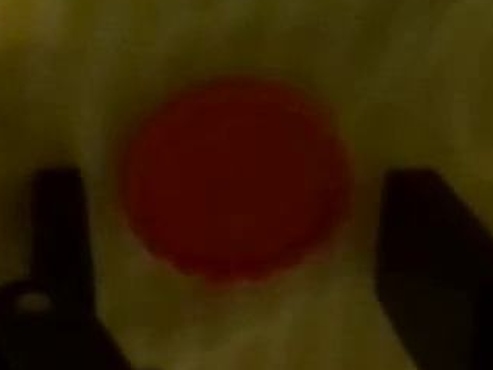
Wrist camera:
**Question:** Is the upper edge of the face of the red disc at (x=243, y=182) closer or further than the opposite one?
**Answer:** Closer

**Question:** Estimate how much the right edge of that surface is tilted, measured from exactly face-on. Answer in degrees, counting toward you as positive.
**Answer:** -15

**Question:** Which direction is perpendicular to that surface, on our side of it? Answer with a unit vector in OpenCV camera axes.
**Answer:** x=0.24, y=0.38, z=-0.89

